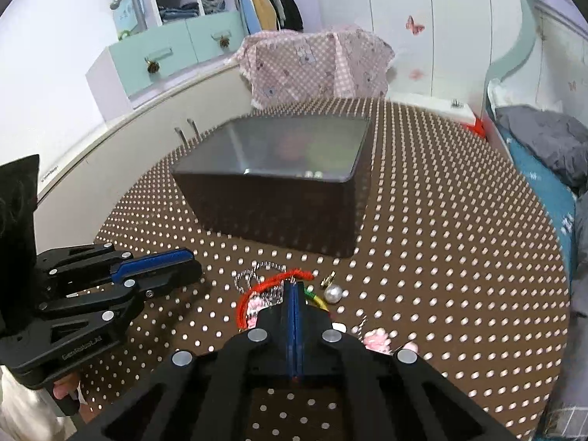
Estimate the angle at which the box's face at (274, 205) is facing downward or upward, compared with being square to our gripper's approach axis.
36° down

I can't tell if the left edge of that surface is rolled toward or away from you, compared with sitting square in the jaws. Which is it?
away

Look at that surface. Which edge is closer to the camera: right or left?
right

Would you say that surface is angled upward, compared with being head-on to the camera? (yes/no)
no

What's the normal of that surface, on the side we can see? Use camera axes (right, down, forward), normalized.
[-0.35, 0.70, -0.62]

